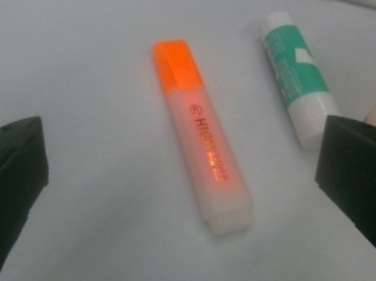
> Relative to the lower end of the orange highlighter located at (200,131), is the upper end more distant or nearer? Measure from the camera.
more distant
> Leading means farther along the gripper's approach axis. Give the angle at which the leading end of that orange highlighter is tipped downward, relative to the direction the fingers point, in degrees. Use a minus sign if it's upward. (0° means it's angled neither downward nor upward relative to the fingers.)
-40
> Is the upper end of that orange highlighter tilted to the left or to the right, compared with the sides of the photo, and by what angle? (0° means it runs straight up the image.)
19 deg left
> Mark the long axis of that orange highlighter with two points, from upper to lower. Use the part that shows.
(168,38) and (234,231)
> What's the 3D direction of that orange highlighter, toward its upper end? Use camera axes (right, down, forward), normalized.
(-0.27, -0.87, 0.42)
